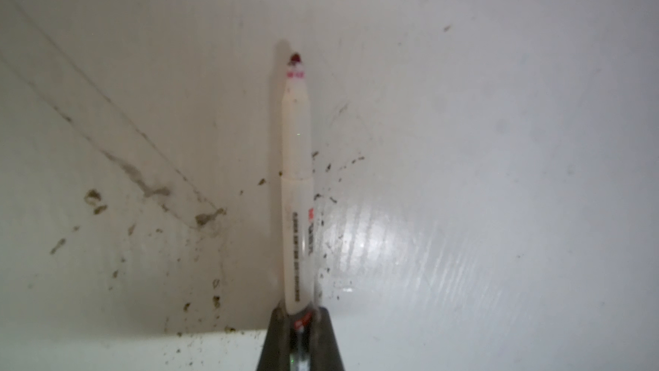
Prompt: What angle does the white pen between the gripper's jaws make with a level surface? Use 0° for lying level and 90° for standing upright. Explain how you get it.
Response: Ends: lower (299, 330); upper (294, 53)
Axis, upper to lower (right, down, forward): [-0.02, 0.96, 0.28]
Up: [0.23, 0.34, -0.91]
Result: 4 degrees

